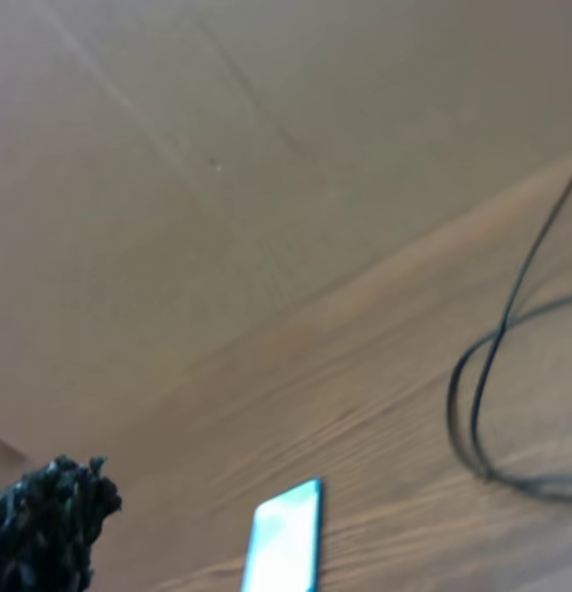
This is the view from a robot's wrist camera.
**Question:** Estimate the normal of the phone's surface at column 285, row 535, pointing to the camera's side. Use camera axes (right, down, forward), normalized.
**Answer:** x=-0.67, y=-0.62, z=-0.41

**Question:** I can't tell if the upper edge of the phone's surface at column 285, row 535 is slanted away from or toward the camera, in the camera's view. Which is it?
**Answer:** away

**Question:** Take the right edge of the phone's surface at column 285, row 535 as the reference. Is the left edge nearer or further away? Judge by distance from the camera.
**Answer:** further away

